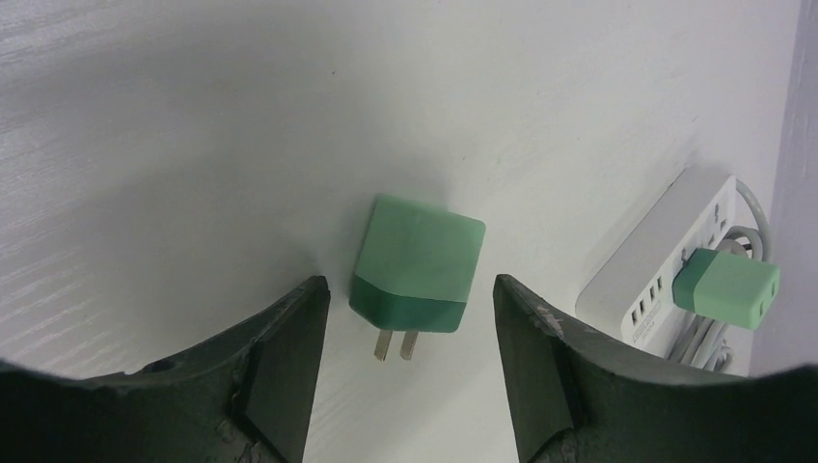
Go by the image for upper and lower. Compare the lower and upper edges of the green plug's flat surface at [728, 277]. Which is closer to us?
The lower edge
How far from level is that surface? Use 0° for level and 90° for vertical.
85°
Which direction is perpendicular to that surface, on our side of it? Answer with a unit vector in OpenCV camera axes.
[-0.36, -0.73, -0.59]
